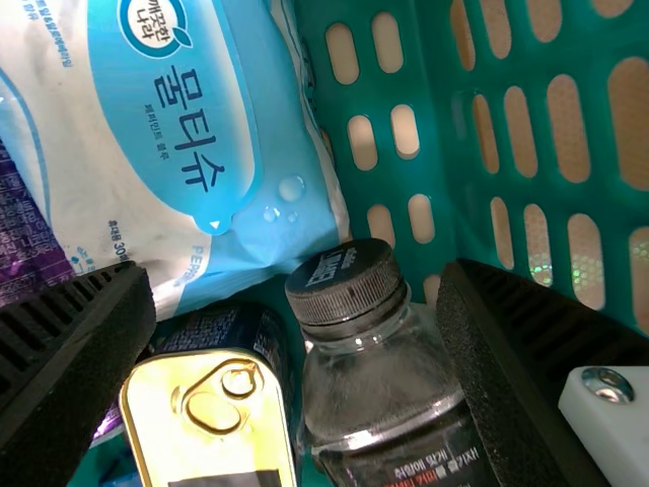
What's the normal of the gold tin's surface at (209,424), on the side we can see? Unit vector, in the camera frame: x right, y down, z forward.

(0.02, 0.28, -0.96)

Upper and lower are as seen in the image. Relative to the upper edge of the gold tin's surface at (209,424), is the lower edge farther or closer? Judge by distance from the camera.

farther

